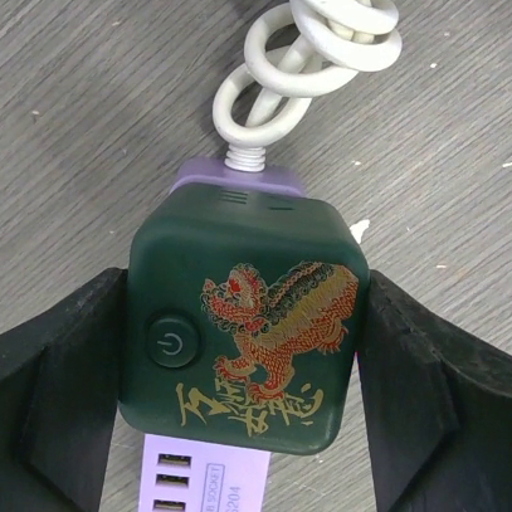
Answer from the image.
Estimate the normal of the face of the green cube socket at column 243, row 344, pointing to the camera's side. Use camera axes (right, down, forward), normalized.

[-0.03, 0.26, -0.96]

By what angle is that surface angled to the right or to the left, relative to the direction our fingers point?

left by 4°

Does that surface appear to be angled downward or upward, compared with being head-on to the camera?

down

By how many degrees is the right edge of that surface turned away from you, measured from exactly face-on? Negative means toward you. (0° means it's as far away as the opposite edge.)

-3

